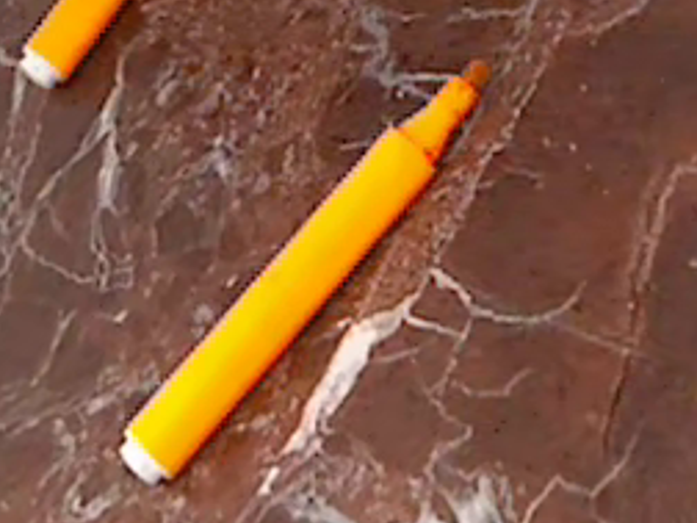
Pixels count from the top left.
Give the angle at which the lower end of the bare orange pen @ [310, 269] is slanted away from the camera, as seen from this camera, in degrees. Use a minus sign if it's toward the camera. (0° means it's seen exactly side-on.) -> 0
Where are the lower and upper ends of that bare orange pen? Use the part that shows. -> [132, 473] and [481, 72]
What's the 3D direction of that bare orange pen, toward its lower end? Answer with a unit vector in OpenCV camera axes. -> x=-0.68, y=0.73, z=-0.02
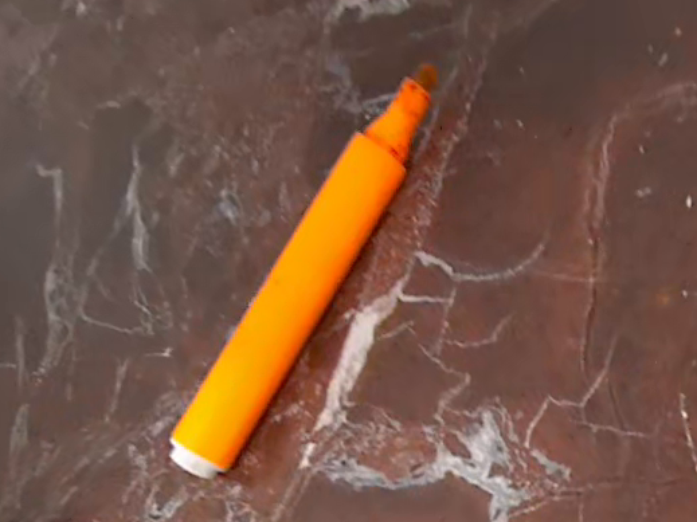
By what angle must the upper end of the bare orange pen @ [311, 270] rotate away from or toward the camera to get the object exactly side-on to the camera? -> Turn it toward the camera by 2°
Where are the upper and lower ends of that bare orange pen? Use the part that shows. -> [430, 66] and [191, 473]
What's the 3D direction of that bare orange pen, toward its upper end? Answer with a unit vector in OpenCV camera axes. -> x=0.53, y=-0.84, z=0.06
